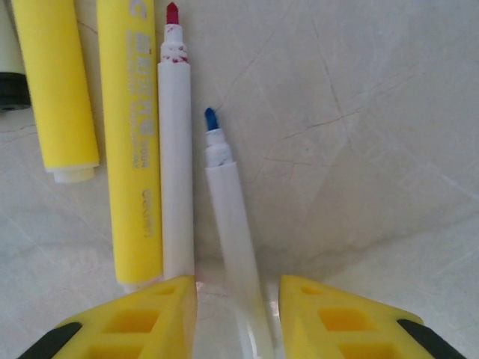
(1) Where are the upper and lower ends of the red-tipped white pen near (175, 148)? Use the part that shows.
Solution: (173, 5) and (178, 278)
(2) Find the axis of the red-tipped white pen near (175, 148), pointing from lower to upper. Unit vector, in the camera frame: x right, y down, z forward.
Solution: (0.01, -0.99, -0.14)
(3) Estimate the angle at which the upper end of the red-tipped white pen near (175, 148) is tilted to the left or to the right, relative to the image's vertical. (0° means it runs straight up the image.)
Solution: left by 1 degree
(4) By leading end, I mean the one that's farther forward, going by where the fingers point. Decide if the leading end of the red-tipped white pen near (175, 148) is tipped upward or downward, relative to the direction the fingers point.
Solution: up
